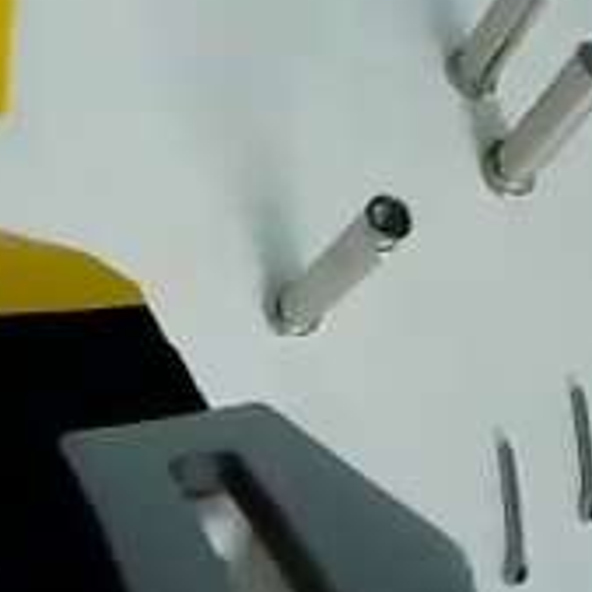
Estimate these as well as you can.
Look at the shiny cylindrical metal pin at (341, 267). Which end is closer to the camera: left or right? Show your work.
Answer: Ends: left (276, 329); right (402, 203)
Axis, right to left (right, down, forward): (-0.39, 0.38, 0.84)
Result: Right
